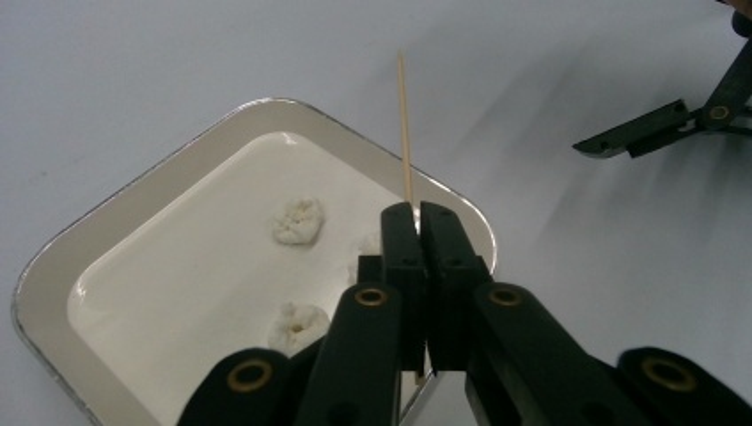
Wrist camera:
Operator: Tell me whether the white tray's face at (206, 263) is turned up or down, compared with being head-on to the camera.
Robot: up
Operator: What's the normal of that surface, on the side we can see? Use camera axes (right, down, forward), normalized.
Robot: (0.05, -0.53, -0.85)
